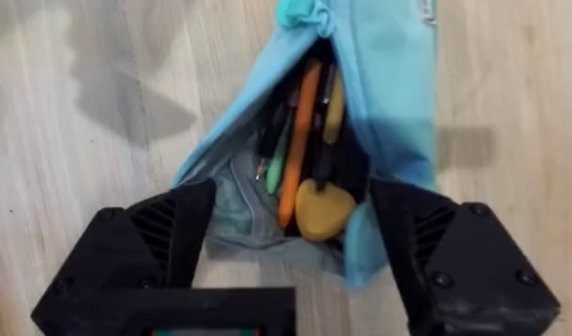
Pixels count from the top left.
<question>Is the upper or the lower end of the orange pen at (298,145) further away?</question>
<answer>Lower</answer>
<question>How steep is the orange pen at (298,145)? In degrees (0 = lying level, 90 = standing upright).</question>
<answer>7 deg</answer>
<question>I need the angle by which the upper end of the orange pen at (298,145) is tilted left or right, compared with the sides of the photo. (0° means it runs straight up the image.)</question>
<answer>Right by 11 deg</answer>
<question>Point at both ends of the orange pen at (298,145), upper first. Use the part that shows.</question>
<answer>(314,59) and (282,228)</answer>
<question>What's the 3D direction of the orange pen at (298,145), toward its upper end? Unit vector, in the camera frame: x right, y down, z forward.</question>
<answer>[0.17, -0.95, -0.25]</answer>
